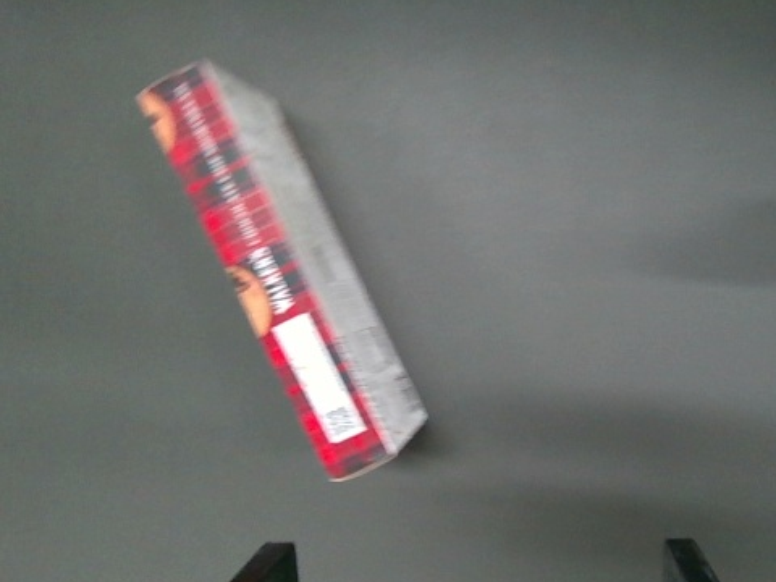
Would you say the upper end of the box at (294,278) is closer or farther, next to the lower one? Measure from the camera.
farther

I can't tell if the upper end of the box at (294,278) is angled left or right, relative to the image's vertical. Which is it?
left

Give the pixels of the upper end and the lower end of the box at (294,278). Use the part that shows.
(190,65) and (383,461)

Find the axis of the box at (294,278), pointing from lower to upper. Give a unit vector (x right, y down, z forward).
(-0.42, -0.90, 0.09)

